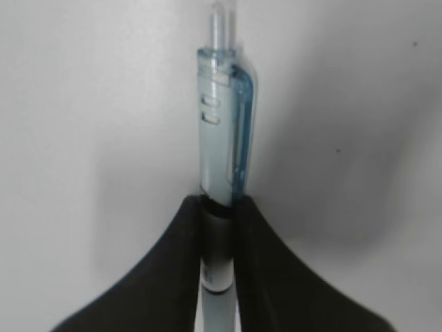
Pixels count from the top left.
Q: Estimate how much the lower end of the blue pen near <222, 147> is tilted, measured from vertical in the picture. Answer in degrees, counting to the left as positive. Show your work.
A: Ends: lower <220, 292>; upper <224, 0>
Result: 1
